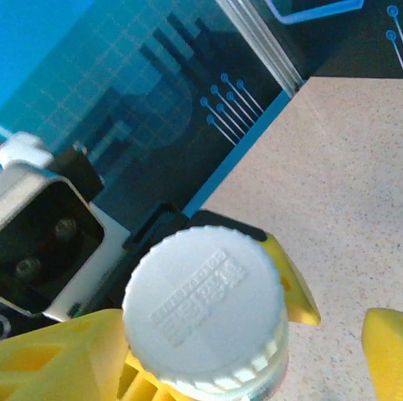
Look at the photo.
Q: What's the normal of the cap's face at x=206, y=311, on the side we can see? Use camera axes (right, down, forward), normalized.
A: x=-0.19, y=-0.51, z=-0.84
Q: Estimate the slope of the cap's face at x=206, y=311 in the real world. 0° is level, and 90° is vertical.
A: 36°
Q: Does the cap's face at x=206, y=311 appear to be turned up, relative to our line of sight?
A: Yes
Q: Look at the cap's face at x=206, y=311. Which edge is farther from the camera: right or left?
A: Left
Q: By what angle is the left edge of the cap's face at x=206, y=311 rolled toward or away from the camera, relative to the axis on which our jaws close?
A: Away by 4°
